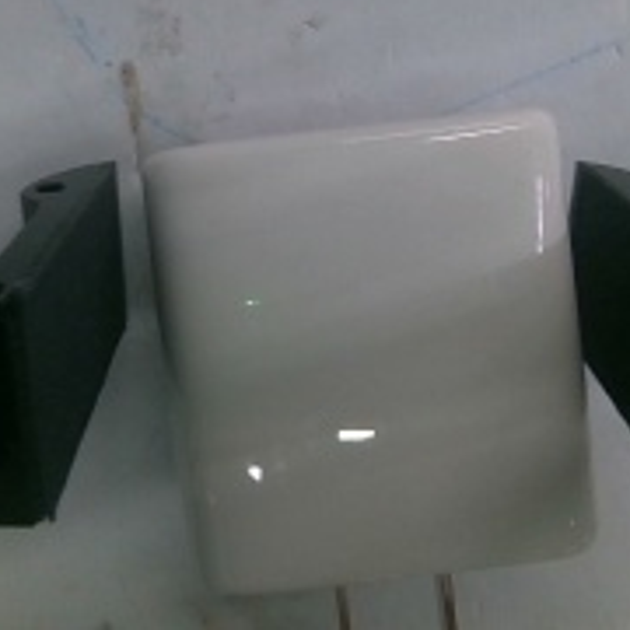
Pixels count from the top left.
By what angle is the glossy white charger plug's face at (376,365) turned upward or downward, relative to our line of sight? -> 14° down
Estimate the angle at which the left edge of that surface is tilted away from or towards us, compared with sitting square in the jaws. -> 1° away
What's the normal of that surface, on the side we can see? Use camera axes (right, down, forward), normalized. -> (0.04, 0.17, -0.98)
